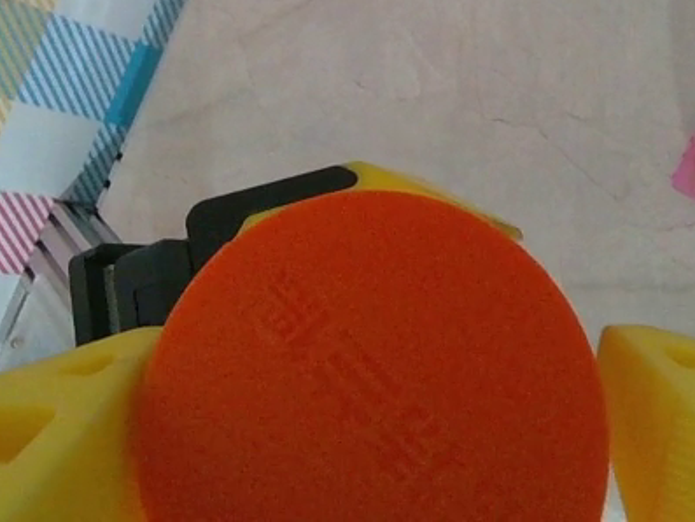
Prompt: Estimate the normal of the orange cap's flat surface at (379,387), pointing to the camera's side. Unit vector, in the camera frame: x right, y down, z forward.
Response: [-0.01, -0.01, -1.00]

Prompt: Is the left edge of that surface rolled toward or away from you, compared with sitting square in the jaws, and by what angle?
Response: 3 degrees toward.

